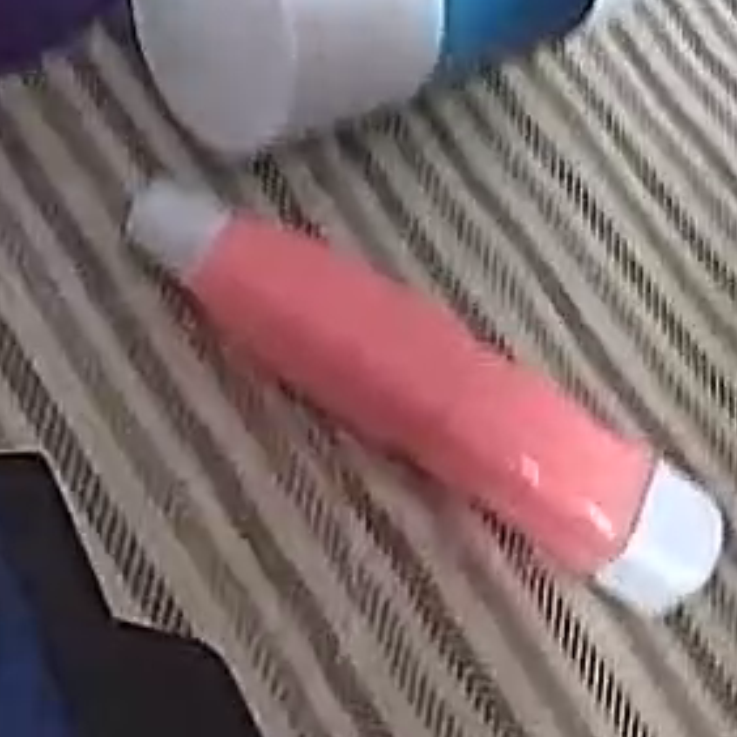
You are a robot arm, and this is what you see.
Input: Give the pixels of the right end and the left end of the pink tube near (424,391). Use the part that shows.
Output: (706,583) and (135,201)
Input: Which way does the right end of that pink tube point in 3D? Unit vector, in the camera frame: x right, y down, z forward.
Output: x=0.83, y=0.55, z=0.08
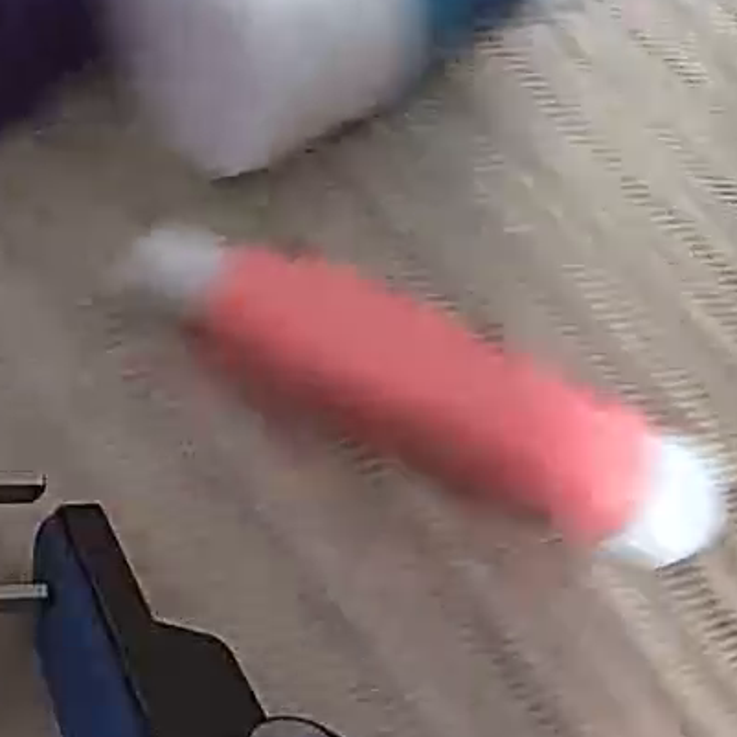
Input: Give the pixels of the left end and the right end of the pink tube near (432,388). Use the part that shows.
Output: (139,242) and (715,538)
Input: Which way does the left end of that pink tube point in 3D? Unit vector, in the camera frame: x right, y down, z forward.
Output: x=-0.89, y=-0.44, z=-0.14
